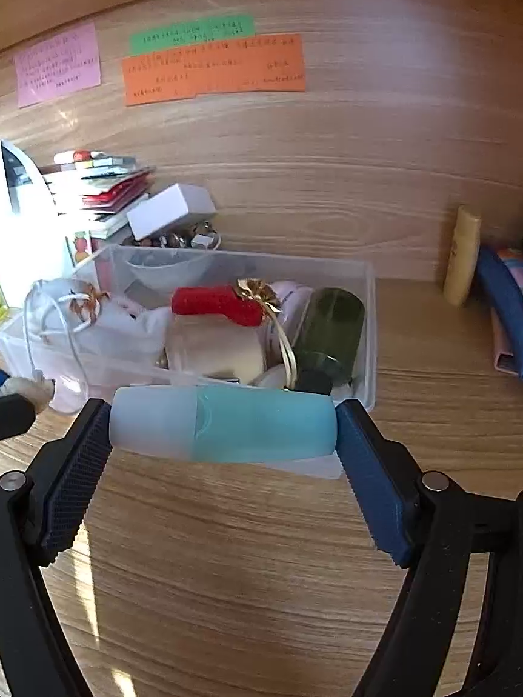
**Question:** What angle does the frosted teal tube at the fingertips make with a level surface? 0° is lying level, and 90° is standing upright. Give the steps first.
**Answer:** Ends: left <109, 418>; right <340, 426>
Axis, right to left (right, down, forward): (-1.00, -0.03, -0.08)
Up: (-0.03, -0.78, -0.63)
Result: 6°

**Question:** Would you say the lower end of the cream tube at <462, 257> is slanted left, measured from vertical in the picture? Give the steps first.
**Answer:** Ends: lower <452, 305>; upper <470, 207>
Result: yep

